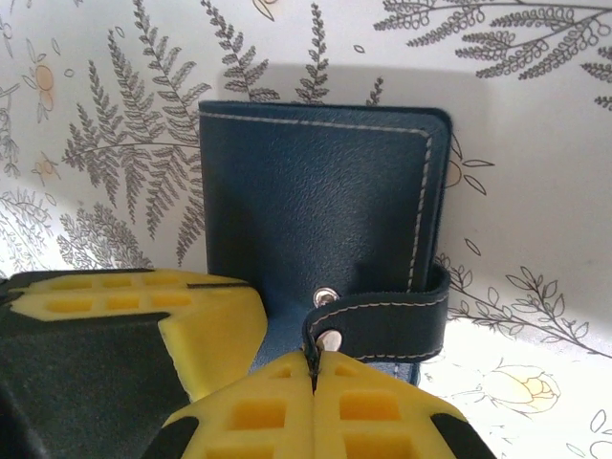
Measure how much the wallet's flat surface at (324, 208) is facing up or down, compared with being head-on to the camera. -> 15 degrees down.
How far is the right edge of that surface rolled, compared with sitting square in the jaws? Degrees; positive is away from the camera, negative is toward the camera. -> -30
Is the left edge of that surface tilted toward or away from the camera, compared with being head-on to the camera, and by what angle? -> 28 degrees away.
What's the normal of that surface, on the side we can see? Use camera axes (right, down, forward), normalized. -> [-0.50, 0.27, -0.82]
